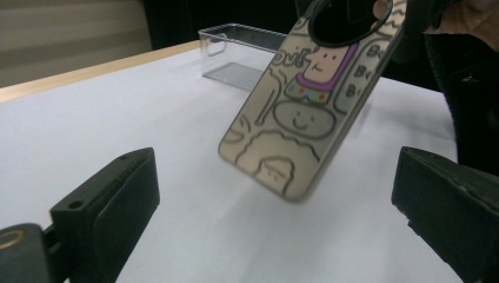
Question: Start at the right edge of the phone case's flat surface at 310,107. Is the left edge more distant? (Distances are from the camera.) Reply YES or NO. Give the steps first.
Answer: Normal (right, down, forward): x=-0.50, y=-0.31, z=-0.81
Result: YES

